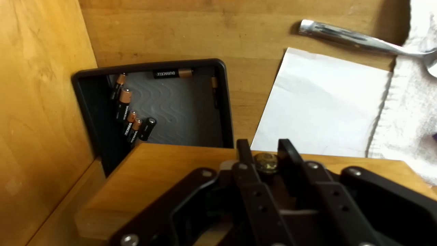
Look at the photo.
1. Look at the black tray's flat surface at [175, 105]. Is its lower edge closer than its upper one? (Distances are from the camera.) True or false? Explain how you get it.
Normal (right, down, forward): x=-0.07, y=0.46, z=-0.89
Result: false
